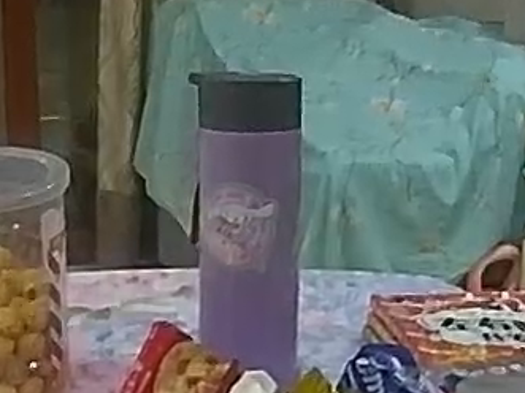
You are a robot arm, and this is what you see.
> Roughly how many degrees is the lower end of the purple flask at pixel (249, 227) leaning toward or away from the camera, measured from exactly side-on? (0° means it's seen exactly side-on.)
11° away
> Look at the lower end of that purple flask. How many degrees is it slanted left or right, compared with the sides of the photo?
0°
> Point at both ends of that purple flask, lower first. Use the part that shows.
(247, 383) and (249, 72)
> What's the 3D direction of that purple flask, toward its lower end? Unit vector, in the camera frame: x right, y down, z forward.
x=-0.01, y=0.99, z=0.15
